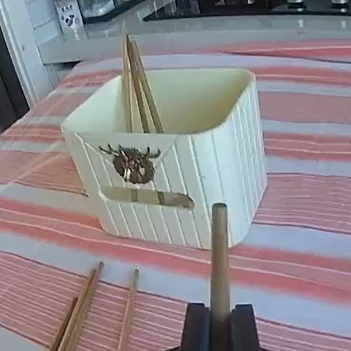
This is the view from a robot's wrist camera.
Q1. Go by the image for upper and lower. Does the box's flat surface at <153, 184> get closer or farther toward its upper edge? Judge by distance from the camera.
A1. closer

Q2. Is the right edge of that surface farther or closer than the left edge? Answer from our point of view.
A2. closer

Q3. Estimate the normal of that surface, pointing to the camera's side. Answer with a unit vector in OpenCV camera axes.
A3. x=-0.39, y=0.60, z=-0.70

